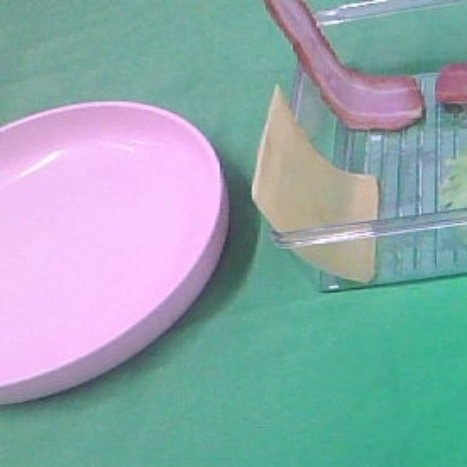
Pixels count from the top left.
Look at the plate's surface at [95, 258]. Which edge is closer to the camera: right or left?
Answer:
Right.
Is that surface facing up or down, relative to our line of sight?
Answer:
Up.
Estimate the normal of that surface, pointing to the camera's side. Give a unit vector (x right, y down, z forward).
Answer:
[-0.38, -0.67, -0.64]
